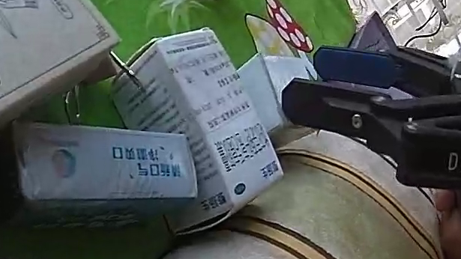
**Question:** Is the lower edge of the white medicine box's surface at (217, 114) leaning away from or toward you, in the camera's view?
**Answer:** toward me

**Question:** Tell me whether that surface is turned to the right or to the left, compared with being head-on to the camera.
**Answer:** to the right

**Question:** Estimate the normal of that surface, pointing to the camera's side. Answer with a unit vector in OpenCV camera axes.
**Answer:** (0.69, -0.41, -0.60)

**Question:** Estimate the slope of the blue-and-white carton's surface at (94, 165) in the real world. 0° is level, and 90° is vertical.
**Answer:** 3 degrees

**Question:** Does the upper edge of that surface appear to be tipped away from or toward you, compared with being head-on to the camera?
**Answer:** away from me

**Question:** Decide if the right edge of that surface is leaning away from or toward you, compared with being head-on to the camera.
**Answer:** away from me

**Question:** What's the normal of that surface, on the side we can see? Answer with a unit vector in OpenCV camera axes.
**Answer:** (0.73, -0.37, -0.57)

